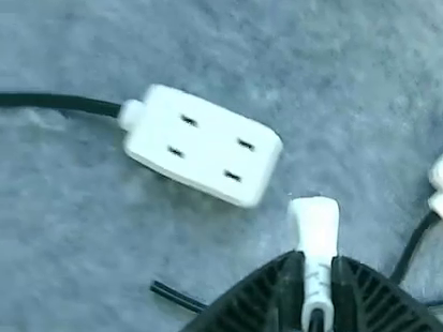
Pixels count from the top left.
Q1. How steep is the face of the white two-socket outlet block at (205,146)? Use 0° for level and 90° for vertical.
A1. 2 degrees

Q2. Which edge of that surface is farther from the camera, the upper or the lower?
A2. The upper edge

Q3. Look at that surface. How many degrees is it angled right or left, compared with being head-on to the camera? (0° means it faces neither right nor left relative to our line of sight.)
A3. 13 degrees left

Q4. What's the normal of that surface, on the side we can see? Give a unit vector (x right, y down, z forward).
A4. (-0.19, -0.14, -0.97)

